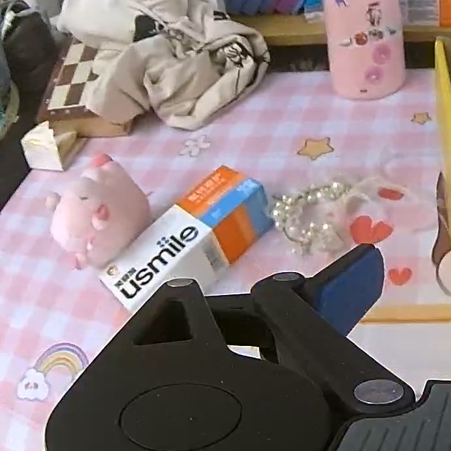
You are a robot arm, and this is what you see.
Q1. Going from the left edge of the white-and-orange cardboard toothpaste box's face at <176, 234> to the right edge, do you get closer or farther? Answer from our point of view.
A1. Closer

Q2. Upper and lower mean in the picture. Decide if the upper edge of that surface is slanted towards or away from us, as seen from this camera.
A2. Away from us

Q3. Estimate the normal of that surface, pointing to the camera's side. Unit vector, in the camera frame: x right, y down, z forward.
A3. (-0.31, -0.69, -0.65)

